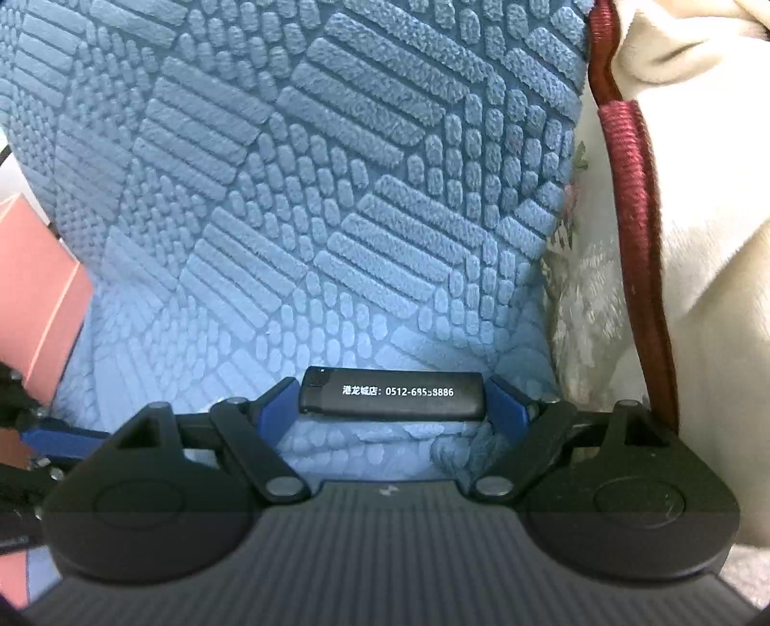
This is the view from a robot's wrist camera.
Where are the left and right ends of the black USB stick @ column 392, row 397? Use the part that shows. column 300, row 389 and column 485, row 400
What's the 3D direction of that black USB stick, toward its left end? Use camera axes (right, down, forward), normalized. (-1.00, -0.06, 0.04)
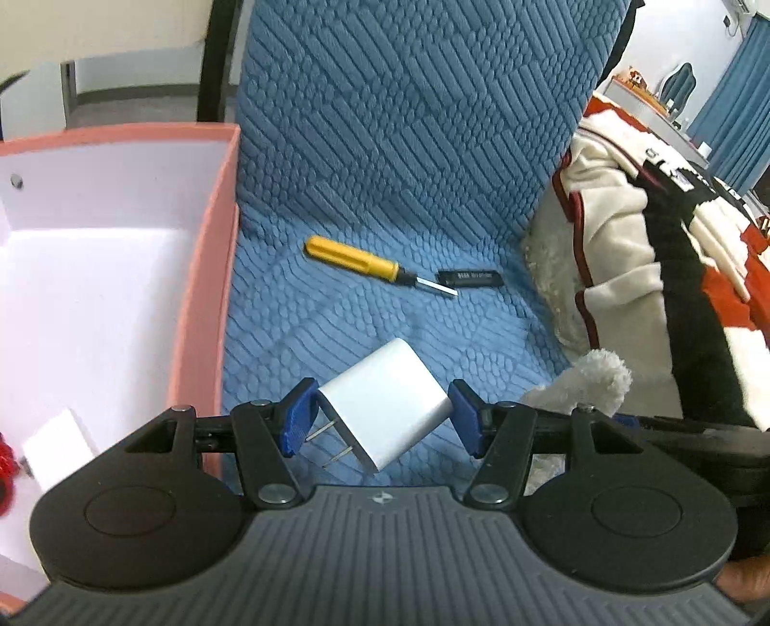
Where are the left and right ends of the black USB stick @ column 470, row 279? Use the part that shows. column 436, row 278 and column 504, row 279
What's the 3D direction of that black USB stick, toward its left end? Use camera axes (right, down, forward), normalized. (-0.93, 0.03, -0.37)
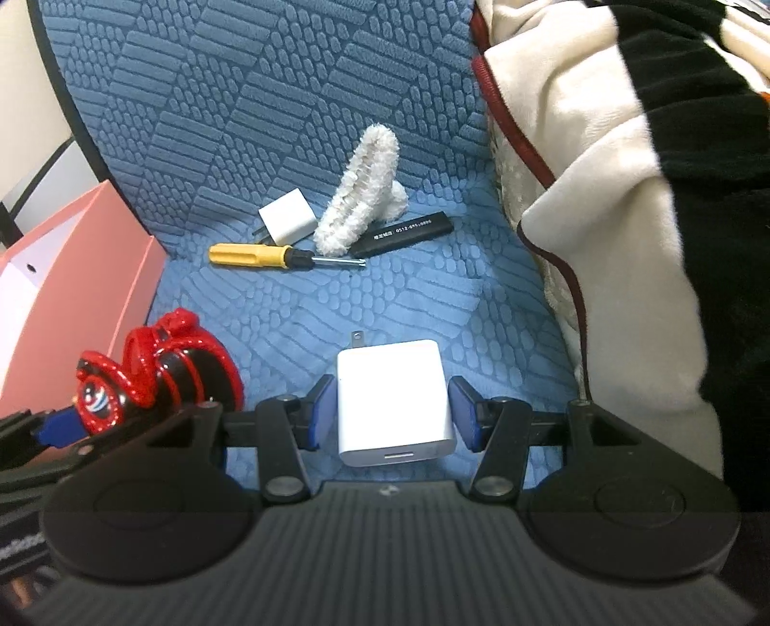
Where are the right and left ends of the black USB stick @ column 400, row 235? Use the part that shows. column 451, row 220 and column 349, row 251
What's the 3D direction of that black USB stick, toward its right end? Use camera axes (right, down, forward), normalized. (0.95, -0.30, -0.02)
